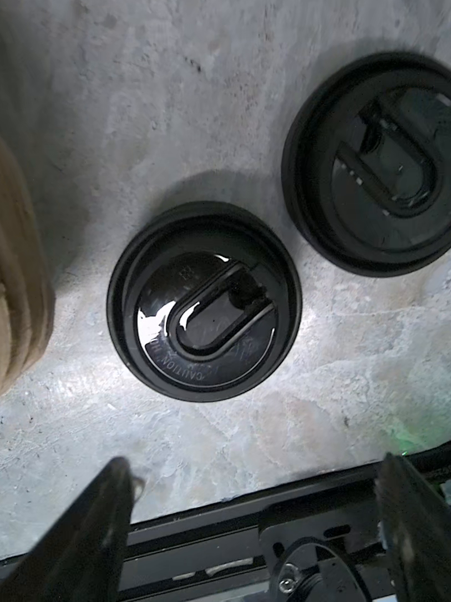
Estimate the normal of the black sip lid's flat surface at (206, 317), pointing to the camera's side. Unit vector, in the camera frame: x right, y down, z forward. [0.06, 0.37, -0.93]
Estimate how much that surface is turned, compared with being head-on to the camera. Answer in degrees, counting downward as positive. 24
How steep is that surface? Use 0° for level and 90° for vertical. 7 deg
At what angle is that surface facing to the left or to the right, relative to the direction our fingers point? 7 deg to the right
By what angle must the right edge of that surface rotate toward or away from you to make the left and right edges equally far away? turn it 1 deg toward me
